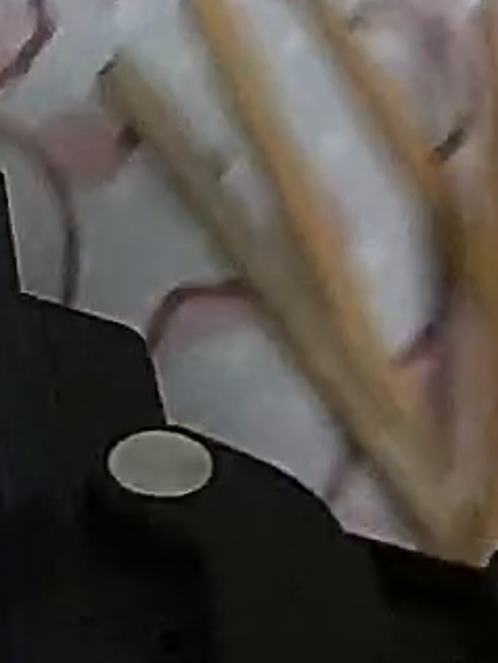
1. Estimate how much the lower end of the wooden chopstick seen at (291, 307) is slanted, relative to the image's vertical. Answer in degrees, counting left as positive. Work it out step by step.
Ends: lower (465, 550); upper (112, 62)
Result: -36
